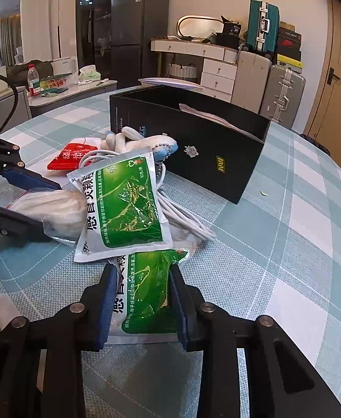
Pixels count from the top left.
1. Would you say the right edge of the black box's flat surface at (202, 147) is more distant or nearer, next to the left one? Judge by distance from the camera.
nearer
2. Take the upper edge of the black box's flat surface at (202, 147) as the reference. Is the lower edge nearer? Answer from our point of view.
no
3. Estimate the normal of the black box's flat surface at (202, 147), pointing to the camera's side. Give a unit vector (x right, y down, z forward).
x=-0.51, y=0.56, z=-0.66
